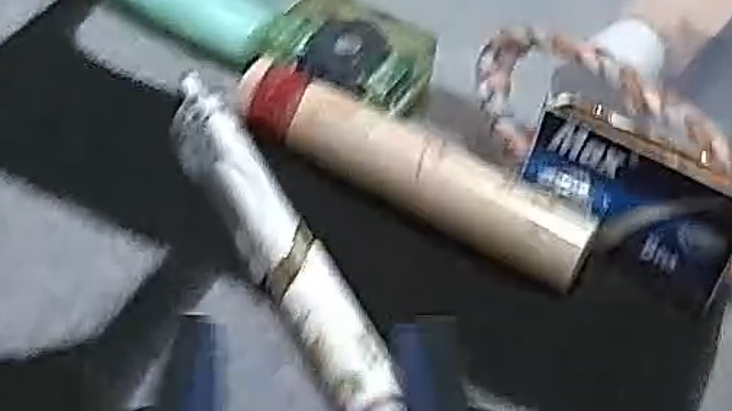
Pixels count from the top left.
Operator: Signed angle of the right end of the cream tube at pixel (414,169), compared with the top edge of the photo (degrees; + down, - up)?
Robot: 29
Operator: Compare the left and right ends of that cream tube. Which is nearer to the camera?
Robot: Right
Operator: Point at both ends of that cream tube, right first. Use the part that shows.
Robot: (584,262) and (244,76)
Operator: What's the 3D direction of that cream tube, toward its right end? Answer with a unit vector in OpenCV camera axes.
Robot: [0.82, 0.47, -0.32]
